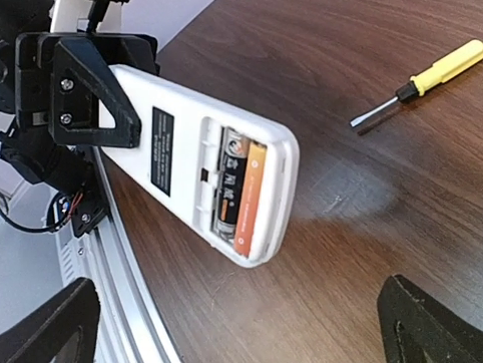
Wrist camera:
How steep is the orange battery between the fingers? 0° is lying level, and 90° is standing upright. 40°
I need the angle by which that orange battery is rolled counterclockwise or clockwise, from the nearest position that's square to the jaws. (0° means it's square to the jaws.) 9° clockwise
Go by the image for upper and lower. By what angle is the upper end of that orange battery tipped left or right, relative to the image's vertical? 9° right
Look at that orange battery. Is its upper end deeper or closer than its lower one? closer
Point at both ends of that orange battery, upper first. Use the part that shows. (259, 142) and (240, 255)
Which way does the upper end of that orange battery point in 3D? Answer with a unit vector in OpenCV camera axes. [0.13, -0.90, -0.42]
